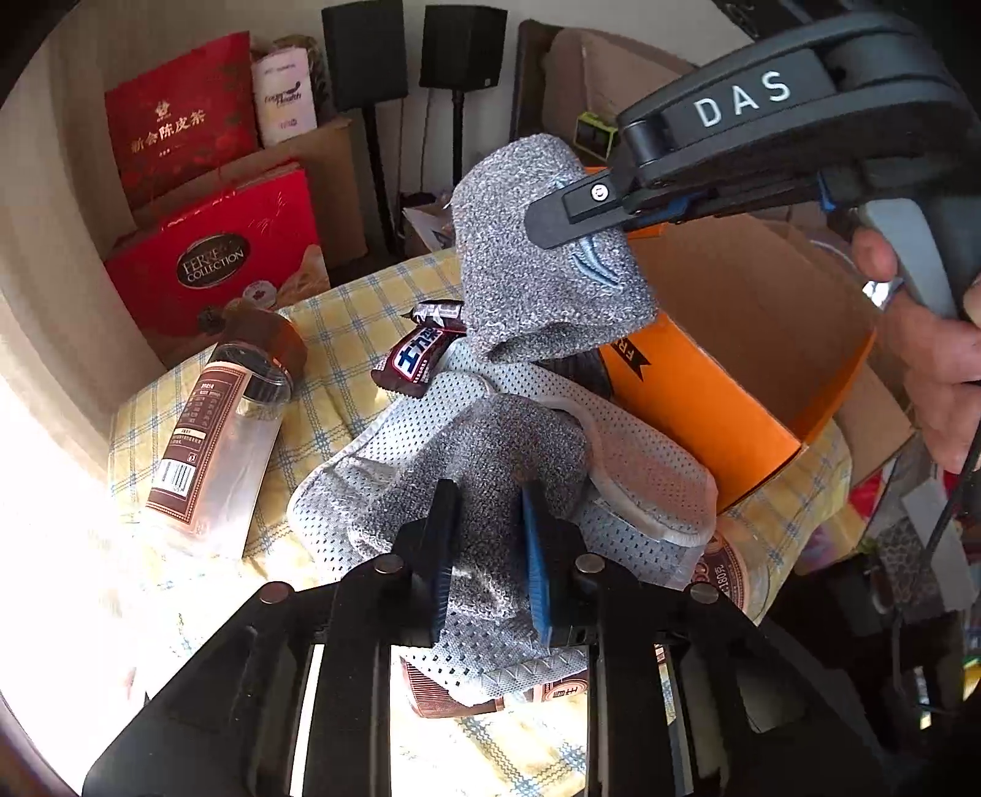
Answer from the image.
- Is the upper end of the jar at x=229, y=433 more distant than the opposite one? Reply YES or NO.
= YES
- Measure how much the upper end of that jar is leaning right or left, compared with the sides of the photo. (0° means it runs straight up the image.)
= 20 deg right.
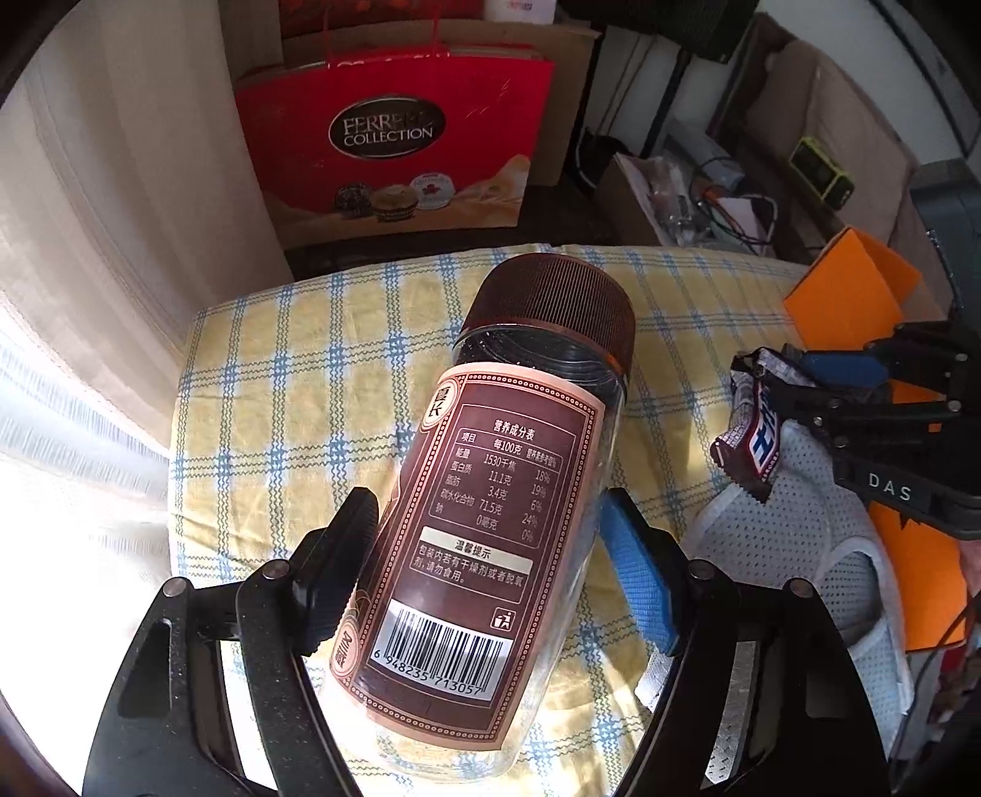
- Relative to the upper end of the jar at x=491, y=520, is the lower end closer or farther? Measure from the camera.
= Closer.
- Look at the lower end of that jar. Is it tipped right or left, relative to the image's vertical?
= Left.
